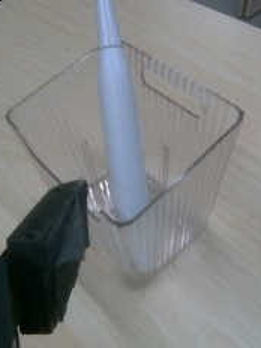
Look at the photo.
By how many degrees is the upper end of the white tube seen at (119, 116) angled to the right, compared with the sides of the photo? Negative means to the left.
-7
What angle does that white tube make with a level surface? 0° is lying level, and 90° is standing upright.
42°.
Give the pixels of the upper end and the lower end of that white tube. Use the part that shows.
(105, 0) and (132, 219)
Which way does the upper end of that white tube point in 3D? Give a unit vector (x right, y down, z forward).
x=-0.12, y=-0.99, z=-0.08
